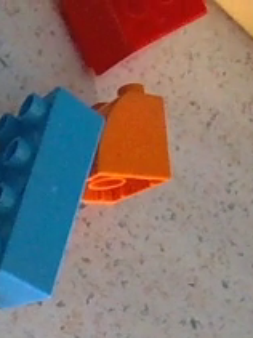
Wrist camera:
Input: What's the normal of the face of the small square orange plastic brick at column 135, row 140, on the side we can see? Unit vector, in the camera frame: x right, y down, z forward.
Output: x=0.62, y=-0.28, z=-0.73
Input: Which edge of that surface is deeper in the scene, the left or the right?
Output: Right.
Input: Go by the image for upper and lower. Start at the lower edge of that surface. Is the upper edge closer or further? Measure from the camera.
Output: Further.
